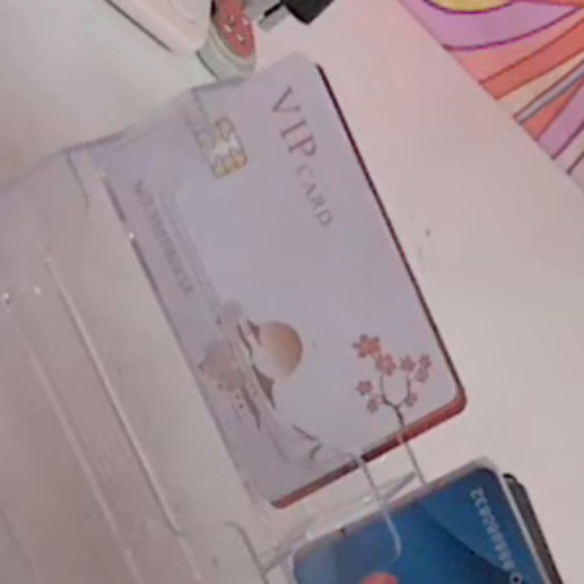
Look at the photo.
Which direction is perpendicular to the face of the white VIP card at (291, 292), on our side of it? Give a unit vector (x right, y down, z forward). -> (0.08, -0.03, -1.00)
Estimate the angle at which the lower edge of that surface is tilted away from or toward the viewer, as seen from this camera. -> Toward the viewer by 2 deg
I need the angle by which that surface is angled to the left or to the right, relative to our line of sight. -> To the right by 5 deg
